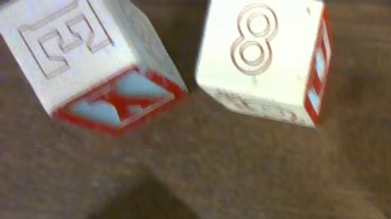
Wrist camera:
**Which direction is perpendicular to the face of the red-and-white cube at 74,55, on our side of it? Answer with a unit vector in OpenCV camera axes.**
x=-0.40, y=-0.22, z=-0.89

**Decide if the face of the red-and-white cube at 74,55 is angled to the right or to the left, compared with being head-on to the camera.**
Left.

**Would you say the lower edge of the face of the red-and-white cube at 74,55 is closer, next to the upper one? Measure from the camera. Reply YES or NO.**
YES

